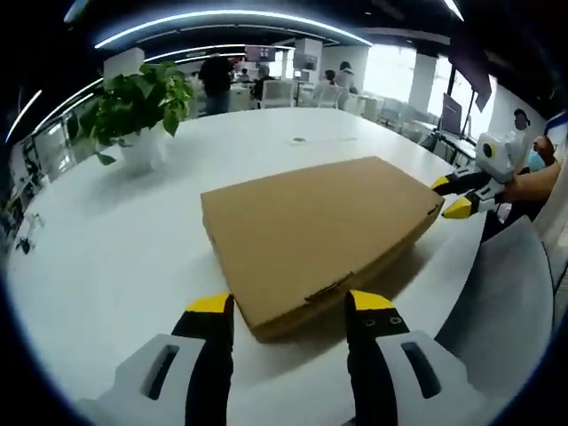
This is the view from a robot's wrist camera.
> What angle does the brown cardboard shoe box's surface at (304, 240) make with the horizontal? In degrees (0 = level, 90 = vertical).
2 degrees
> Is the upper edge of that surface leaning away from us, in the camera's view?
yep
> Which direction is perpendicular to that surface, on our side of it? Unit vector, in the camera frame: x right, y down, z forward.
(0.01, -0.76, -0.65)
